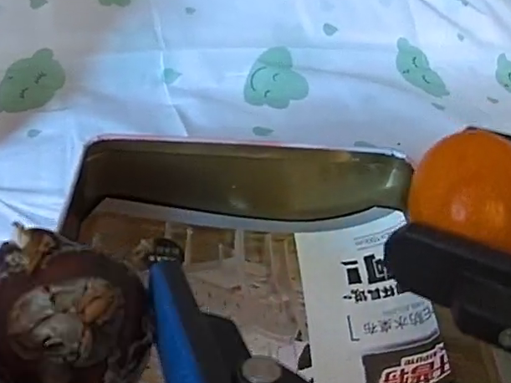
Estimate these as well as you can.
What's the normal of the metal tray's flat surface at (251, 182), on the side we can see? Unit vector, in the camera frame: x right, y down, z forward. (0.03, 0.67, -0.74)
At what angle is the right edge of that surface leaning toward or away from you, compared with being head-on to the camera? Away from me by 2 degrees.
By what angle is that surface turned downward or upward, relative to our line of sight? Downward by 41 degrees.
